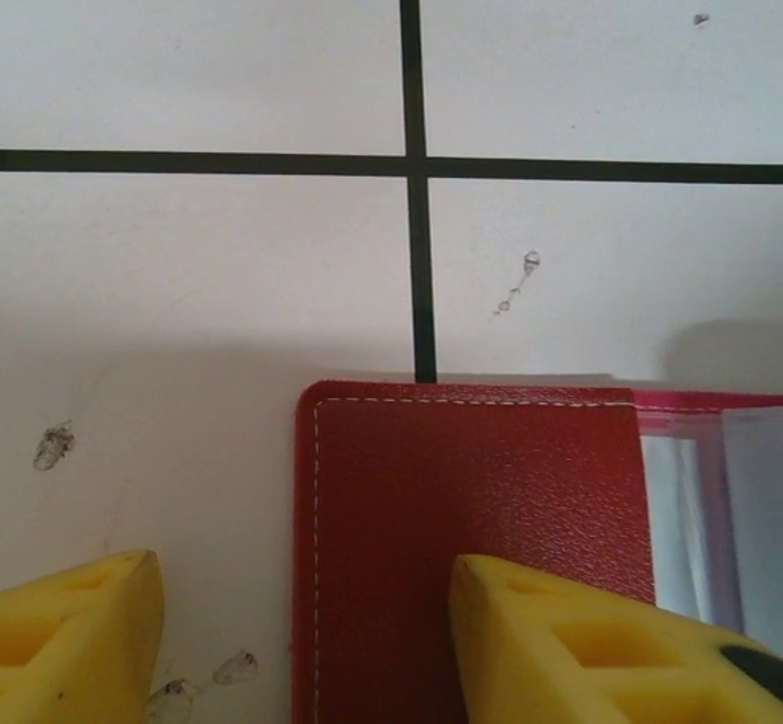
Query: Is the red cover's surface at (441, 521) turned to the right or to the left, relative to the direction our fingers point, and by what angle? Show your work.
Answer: Normal (right, down, forward): x=0.18, y=-0.15, z=-0.97
Fingers: x=-0.13, y=-0.44, z=0.89
Result: Right by 2°.
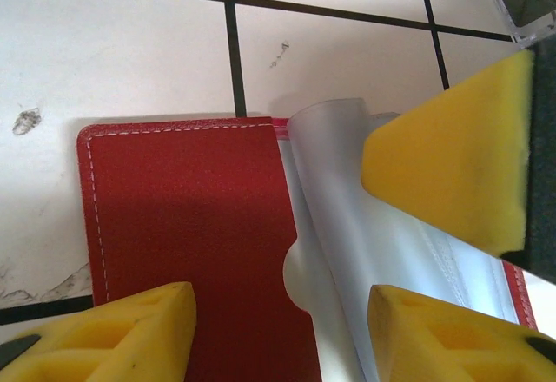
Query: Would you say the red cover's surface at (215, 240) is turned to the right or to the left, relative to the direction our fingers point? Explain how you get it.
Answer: Normal (right, down, forward): x=0.33, y=-0.14, z=-0.93
Fingers: x=0.00, y=-0.48, z=0.88
Result: Right.
